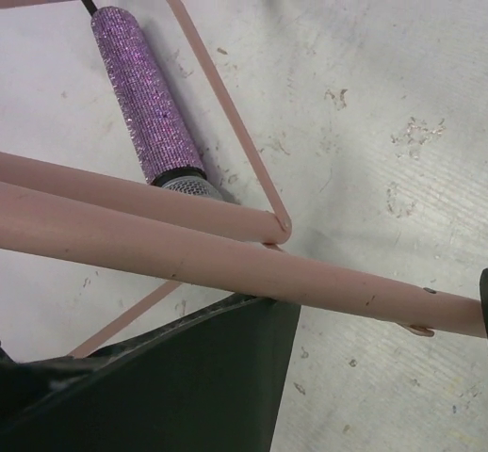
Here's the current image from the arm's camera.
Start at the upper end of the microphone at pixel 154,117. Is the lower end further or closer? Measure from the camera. Closer.
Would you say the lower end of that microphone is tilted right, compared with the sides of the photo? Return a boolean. True
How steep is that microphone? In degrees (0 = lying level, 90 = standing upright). 2°.
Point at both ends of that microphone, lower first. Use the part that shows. 194,210 and 105,7
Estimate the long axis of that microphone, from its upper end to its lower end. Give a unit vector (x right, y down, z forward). [0.37, 0.80, -0.47]
